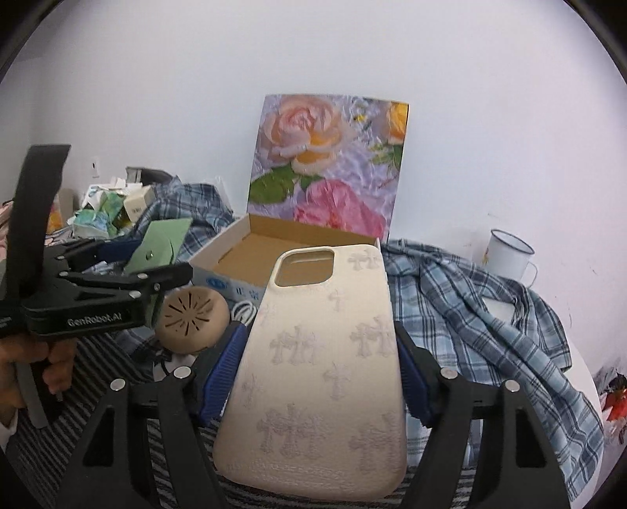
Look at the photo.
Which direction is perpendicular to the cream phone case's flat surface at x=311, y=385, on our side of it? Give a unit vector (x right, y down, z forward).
(-0.15, -0.85, -0.50)
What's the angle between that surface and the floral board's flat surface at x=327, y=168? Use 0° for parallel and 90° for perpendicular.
73°
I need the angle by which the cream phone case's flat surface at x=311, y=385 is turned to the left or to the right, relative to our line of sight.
10° to the left
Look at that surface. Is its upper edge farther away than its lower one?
yes
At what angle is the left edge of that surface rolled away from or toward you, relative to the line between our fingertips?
9° away from me
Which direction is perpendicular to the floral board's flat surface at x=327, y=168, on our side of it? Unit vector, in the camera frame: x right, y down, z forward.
(-0.28, 0.25, -0.93)
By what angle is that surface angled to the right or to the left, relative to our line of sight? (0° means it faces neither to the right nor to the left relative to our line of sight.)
13° to the left
